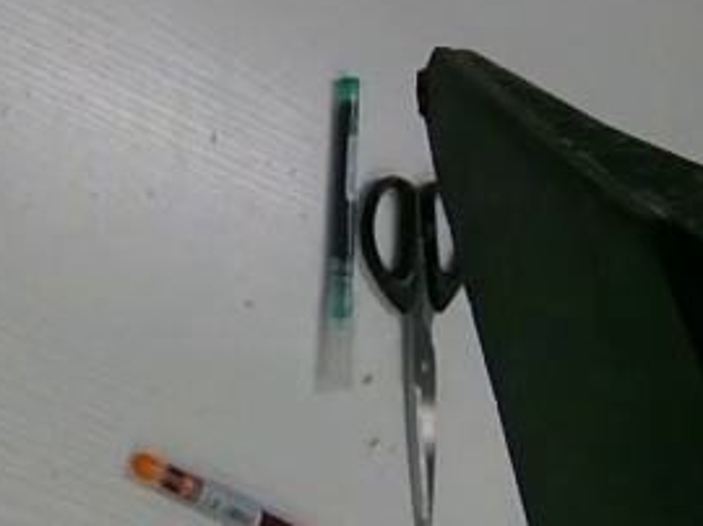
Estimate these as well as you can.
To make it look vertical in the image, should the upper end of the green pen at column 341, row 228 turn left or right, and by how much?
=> Turn it left by 3°
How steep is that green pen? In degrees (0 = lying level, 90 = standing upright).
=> 1°
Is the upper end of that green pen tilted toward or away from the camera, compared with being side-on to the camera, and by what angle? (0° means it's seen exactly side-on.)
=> Away from the camera by 4°
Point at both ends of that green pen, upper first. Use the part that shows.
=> column 347, row 76 and column 333, row 391
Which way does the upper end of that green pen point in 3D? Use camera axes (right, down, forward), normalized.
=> x=0.07, y=-1.00, z=0.04
